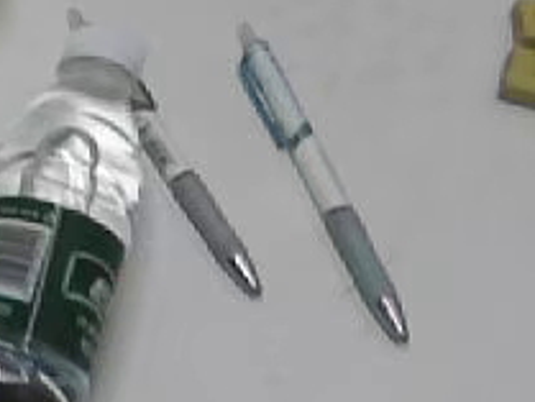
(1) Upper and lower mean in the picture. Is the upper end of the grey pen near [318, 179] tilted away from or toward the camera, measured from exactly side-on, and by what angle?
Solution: Away from the camera by 22°.
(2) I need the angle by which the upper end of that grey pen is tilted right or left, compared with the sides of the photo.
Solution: Left by 28°.
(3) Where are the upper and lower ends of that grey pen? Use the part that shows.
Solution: [237, 26] and [404, 342]
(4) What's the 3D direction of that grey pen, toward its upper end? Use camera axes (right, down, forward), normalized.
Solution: [-0.38, -0.85, 0.36]
